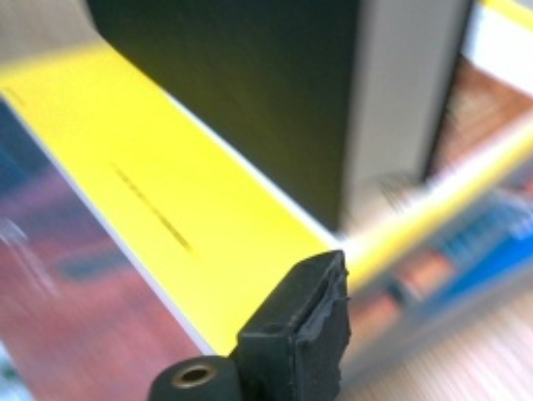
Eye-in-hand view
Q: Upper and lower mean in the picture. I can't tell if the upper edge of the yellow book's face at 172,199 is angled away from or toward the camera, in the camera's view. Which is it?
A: Away
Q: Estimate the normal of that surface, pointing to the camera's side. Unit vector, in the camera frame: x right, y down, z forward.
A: x=-0.11, y=-0.69, z=-0.72
